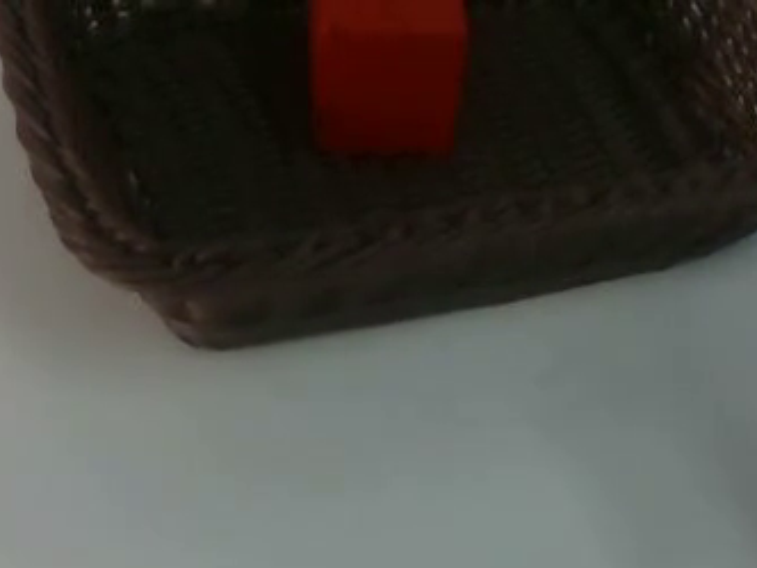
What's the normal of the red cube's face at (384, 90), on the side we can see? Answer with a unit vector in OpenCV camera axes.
(0.06, 0.74, -0.67)
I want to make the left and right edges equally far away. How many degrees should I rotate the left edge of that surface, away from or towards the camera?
Turn it away from the camera by 5°
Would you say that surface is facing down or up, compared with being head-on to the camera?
Down
